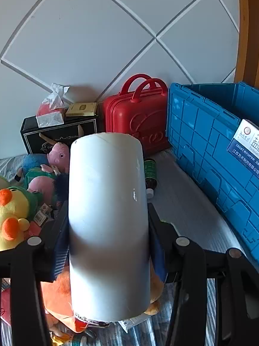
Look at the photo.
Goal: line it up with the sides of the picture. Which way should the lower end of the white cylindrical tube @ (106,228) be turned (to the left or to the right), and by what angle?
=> turn it left by 2 degrees
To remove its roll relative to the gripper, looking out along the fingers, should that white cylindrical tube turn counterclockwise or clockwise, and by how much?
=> turn it CW by 3 degrees
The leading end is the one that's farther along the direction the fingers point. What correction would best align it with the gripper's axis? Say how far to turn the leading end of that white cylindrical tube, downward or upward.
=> turn it down by 57 degrees
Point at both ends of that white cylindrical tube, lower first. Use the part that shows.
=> (110,321) and (103,133)
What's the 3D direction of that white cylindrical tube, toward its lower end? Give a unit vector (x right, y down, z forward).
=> x=0.07, y=0.97, z=-0.23
